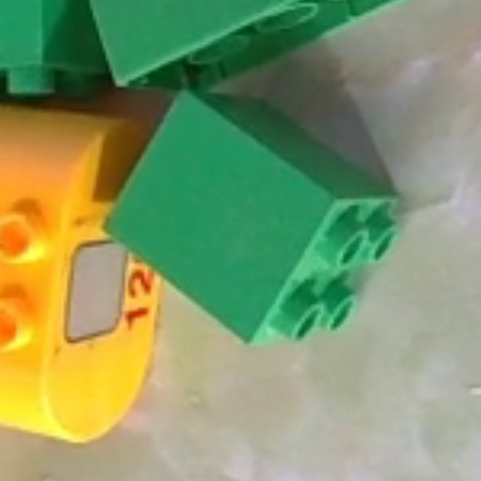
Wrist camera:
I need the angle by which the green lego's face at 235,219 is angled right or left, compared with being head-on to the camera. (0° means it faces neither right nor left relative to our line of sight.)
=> left by 27°
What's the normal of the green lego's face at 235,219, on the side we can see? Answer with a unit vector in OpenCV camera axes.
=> (-0.45, 0.04, -0.89)
